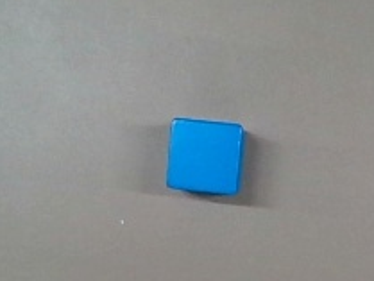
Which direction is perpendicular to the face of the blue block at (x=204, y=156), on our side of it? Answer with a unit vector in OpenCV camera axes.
[-0.09, -0.02, -1.00]

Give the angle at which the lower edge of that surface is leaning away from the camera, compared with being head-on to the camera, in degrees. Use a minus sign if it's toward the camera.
0

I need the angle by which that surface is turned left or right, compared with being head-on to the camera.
left by 4°

